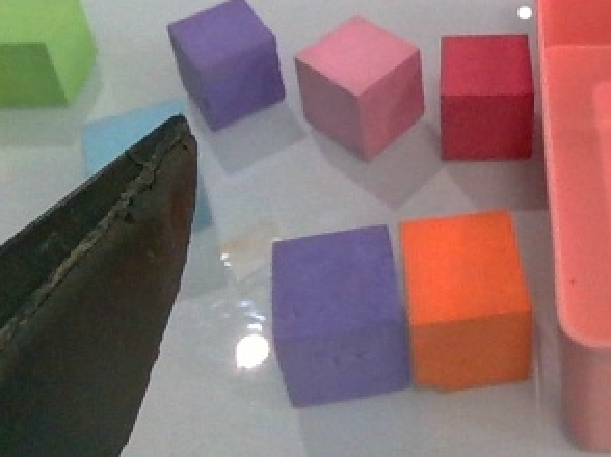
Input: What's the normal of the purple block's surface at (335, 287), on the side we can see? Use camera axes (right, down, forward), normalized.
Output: [-0.15, -0.61, -0.78]
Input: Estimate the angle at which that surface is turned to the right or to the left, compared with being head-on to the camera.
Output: Left by 9°
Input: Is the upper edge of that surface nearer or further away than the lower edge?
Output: Further away
